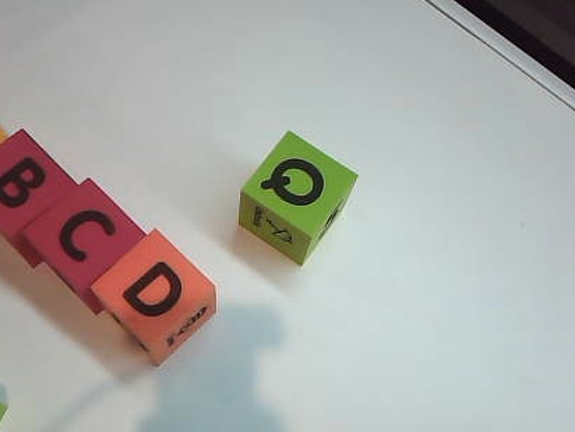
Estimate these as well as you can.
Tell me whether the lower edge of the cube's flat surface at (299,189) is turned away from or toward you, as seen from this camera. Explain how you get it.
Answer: Normal (right, down, forward): (0.09, -0.41, -0.91)
Result: toward
